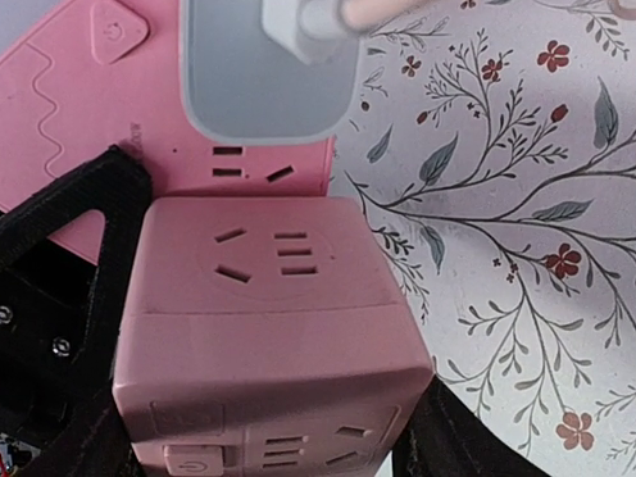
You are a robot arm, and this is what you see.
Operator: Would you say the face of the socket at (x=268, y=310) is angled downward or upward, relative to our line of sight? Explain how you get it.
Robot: Normal (right, down, forward): (0.13, -0.79, -0.60)
Result: up
